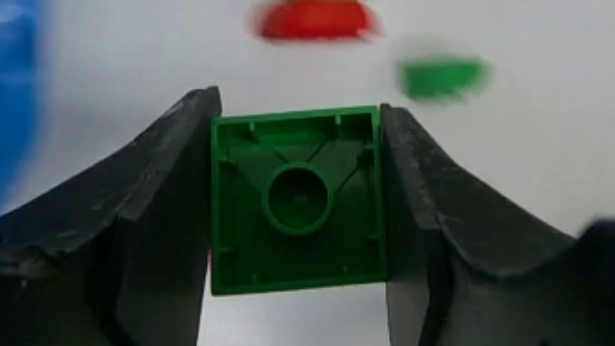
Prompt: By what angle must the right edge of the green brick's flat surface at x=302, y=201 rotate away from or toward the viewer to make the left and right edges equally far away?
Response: 0°.

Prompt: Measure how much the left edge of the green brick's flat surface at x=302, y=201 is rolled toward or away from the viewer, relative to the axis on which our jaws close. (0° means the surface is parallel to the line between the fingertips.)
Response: 2° toward.

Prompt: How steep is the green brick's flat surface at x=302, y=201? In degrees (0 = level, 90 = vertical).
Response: 36°.

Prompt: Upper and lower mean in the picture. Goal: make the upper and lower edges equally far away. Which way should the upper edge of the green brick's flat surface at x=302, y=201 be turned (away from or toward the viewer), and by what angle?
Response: Turn it 5° toward the viewer.

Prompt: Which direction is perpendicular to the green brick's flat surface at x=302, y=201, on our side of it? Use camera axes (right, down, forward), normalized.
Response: [0.00, -0.12, -0.99]

